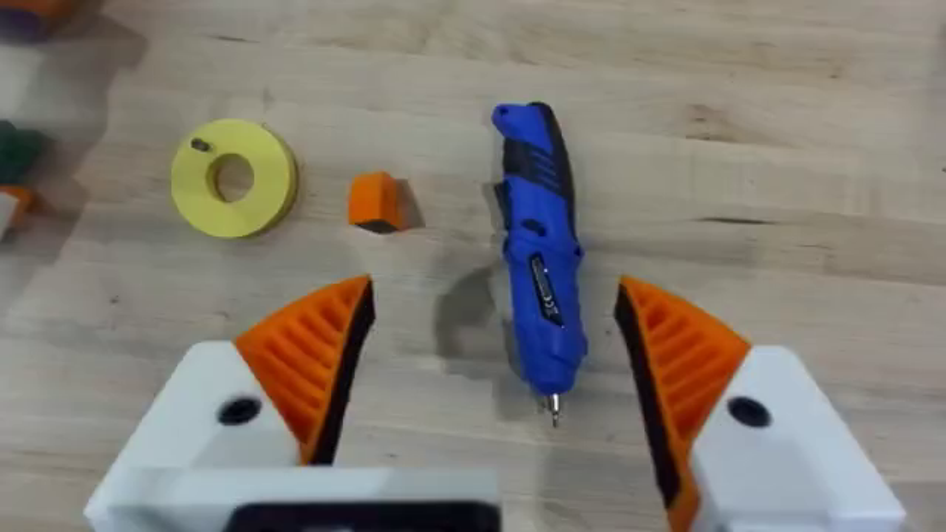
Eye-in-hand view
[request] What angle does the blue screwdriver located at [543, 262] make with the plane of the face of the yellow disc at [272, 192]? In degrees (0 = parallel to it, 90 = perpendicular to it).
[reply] 2 degrees
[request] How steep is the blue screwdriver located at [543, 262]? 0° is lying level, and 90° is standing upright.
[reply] 2 degrees
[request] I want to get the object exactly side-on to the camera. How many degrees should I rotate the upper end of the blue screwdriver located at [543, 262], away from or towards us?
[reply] Turn it 3 degrees towards us
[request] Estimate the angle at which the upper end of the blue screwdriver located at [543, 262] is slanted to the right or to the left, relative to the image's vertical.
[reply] 4 degrees left
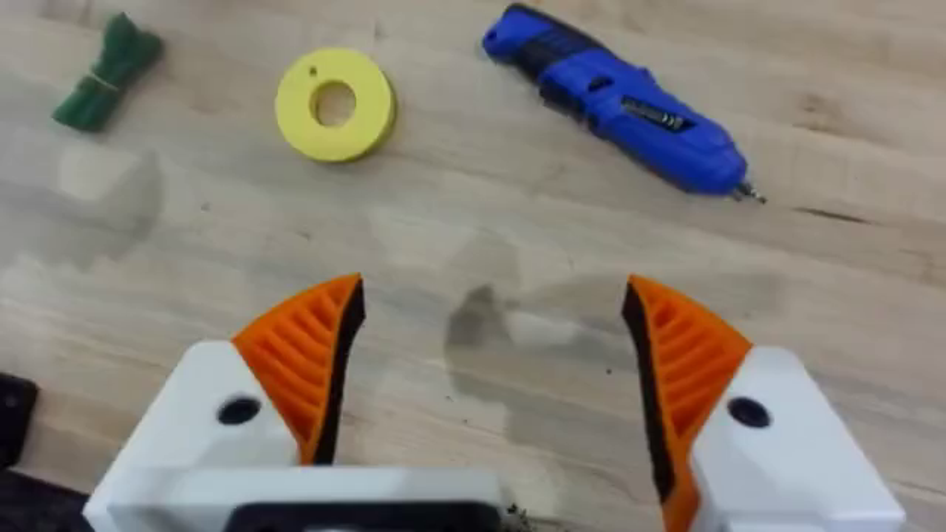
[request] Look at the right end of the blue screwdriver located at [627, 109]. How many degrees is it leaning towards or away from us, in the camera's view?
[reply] 5 degrees towards
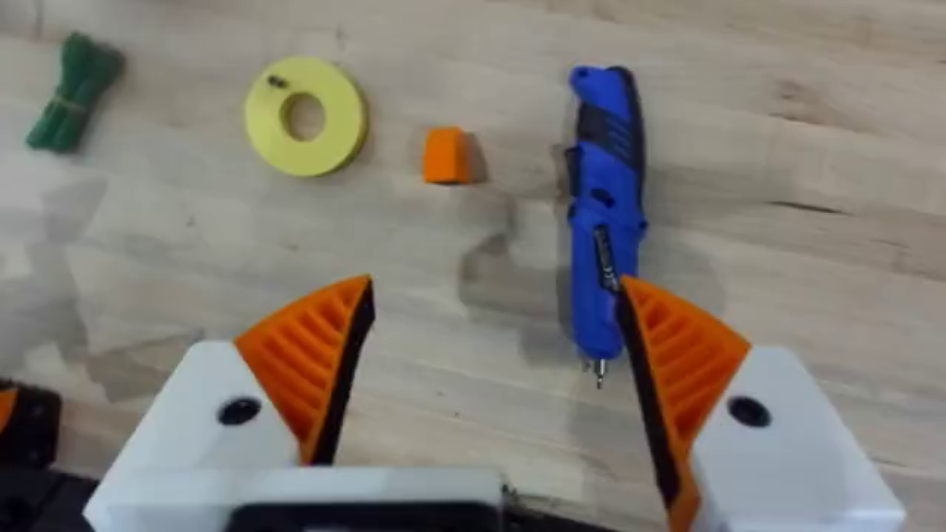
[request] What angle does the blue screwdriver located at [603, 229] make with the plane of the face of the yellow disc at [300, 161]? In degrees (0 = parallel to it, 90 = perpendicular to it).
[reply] 2 degrees
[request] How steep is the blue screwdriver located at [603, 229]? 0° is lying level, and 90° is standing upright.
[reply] 2 degrees
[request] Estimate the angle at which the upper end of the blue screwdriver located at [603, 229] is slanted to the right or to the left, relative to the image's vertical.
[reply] 3 degrees right
